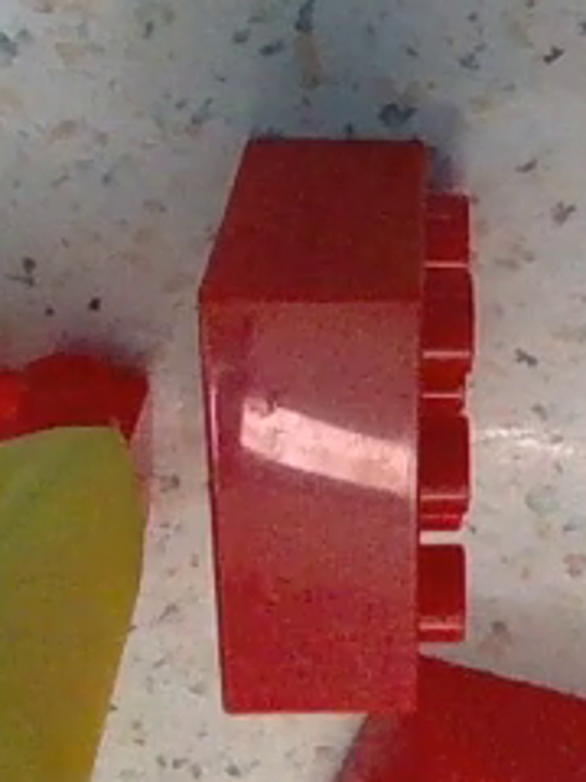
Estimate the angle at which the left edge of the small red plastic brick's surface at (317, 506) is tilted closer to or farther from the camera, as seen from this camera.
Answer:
6 degrees farther.
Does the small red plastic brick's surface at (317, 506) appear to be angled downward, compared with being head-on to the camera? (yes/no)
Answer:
Yes.
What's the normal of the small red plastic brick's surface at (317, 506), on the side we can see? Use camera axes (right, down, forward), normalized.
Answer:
x=-0.10, y=0.58, z=-0.81
